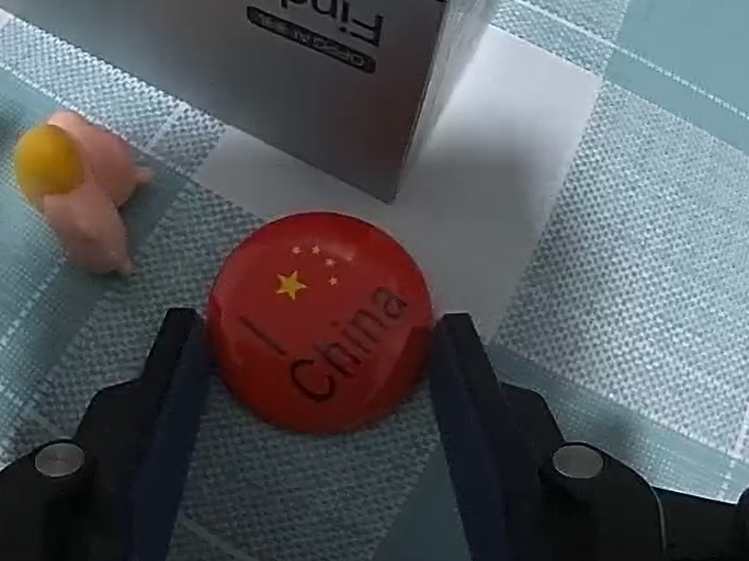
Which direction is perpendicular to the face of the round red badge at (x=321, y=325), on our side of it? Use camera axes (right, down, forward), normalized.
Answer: (0.14, -0.15, -0.98)
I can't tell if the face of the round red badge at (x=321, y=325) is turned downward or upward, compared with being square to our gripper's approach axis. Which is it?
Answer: upward
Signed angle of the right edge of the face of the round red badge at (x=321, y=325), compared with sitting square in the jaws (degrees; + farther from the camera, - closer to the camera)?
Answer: 4
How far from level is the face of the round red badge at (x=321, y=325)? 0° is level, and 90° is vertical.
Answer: 10°
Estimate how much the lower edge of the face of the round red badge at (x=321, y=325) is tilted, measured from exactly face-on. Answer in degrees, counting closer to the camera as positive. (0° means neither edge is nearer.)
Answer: 5
